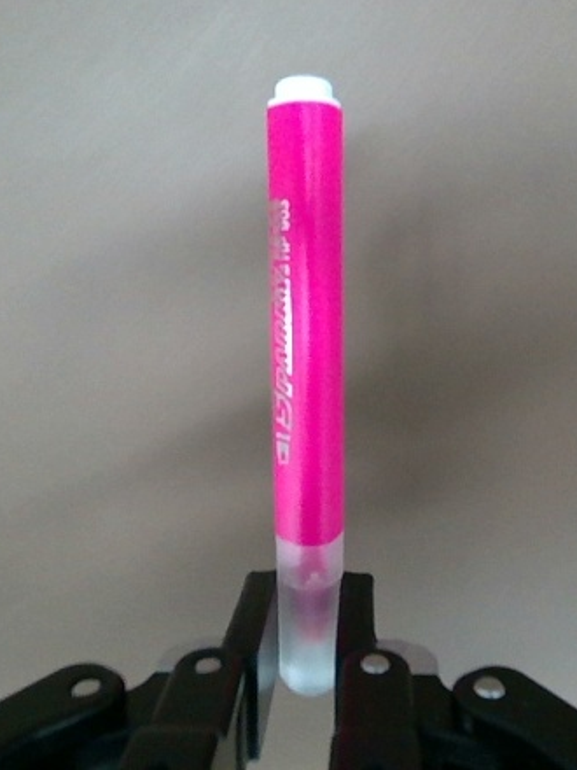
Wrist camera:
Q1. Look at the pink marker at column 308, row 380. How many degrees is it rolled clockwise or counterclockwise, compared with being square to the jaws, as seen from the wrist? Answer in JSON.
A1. {"direction": "clockwise", "degrees": 2}

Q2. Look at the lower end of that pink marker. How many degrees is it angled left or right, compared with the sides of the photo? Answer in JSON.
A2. {"direction": "none", "degrees": 0}

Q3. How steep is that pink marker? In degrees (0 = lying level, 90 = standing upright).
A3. 9°.

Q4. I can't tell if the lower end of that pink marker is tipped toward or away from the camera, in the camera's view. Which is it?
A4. Away.

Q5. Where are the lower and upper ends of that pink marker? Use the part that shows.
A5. column 310, row 694 and column 307, row 76

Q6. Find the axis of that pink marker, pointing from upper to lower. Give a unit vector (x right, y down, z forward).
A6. [0.01, 0.98, 0.22]

